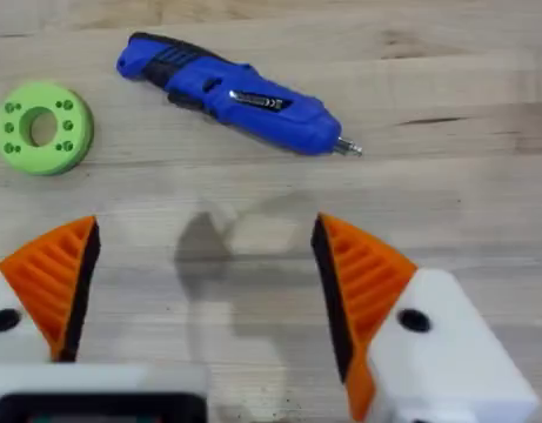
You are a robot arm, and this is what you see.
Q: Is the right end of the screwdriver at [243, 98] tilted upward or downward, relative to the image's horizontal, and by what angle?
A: Downward by 24 degrees
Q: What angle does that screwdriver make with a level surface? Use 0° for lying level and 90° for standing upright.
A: 2 degrees
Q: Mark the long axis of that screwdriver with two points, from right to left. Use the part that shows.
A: [362, 152] and [123, 44]
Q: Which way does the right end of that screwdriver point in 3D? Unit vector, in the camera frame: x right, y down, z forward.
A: (0.89, 0.45, 0.00)
